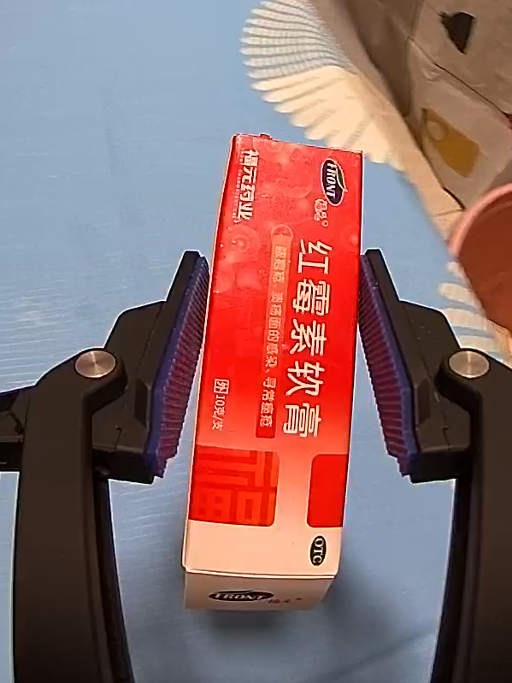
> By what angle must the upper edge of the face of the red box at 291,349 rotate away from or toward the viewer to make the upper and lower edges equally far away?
Turn it 11 degrees toward the viewer.
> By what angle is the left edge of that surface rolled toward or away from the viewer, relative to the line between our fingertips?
8 degrees toward.
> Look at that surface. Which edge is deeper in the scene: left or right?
Right.
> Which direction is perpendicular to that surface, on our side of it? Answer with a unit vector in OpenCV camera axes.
x=0.11, y=-0.21, z=-0.97
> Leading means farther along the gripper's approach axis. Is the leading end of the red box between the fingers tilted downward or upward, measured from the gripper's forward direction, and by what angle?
39 degrees up.
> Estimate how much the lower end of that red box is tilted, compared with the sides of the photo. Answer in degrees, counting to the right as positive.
-5
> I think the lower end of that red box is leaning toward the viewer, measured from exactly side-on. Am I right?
Yep.
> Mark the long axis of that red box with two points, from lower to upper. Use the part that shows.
257,614 and 295,139
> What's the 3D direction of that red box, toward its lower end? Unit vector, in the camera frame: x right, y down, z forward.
x=-0.09, y=0.97, z=-0.22
